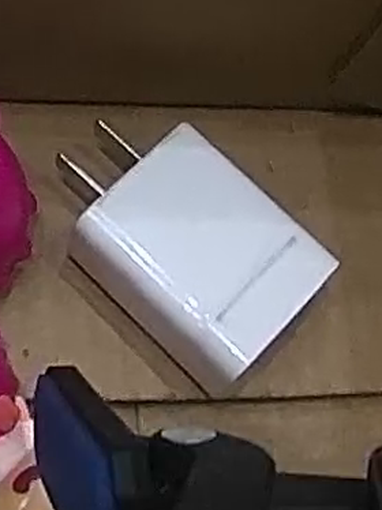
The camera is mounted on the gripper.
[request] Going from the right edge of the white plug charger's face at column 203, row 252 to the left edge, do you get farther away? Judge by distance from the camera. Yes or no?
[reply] no
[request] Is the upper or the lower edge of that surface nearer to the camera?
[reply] the lower edge
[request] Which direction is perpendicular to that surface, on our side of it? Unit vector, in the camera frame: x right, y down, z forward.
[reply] (0.20, -0.34, -0.92)
